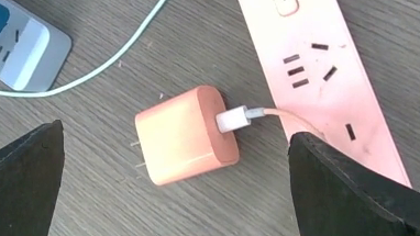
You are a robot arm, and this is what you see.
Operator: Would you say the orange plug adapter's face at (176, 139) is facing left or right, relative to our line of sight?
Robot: Left
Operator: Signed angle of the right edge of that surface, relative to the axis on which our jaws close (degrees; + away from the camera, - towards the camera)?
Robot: -32
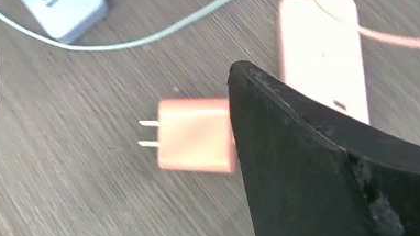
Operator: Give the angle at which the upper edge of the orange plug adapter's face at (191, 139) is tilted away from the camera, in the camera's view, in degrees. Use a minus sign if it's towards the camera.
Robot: 2
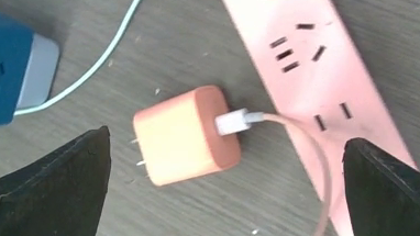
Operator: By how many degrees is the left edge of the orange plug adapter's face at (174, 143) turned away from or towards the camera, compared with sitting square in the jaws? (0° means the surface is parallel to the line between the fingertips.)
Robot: Away from the camera by 29°
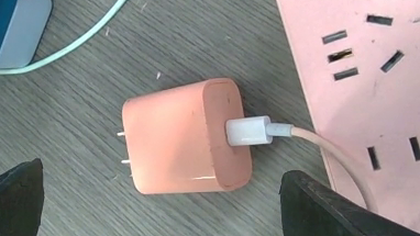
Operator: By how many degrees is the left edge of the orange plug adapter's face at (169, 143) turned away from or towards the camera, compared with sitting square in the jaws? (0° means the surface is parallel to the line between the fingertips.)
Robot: Away from the camera by 38°
